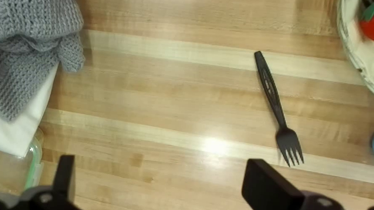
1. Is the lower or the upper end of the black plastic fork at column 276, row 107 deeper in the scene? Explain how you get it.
Ends: lower column 295, row 165; upper column 257, row 51
Axis, upper to lower (right, down, forward): (0.37, 0.88, 0.30)
Result: lower
